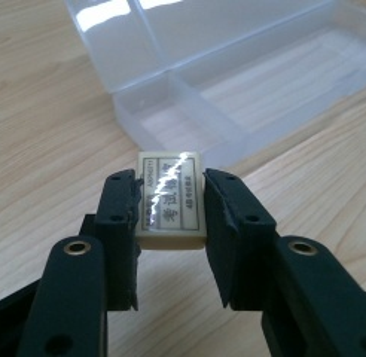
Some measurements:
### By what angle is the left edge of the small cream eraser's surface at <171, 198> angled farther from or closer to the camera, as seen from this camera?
5 deg closer

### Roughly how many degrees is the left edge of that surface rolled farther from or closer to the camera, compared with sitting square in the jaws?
1 deg farther

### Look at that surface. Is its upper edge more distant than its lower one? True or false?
true

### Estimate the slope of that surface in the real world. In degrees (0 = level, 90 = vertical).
2 deg

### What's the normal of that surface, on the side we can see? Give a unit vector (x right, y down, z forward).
x=0.09, y=-0.59, z=-0.80

